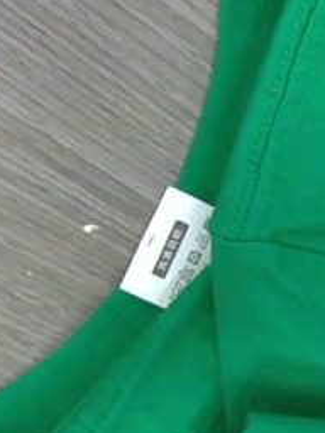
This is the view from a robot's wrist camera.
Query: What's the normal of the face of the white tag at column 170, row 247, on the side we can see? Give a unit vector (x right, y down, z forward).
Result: [-0.06, -0.13, -0.99]
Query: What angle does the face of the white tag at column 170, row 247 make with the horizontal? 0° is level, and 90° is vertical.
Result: 11°.
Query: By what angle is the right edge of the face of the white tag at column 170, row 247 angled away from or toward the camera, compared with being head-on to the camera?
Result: 3° toward.
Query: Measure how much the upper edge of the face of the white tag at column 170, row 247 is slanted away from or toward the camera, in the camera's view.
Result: 5° away.
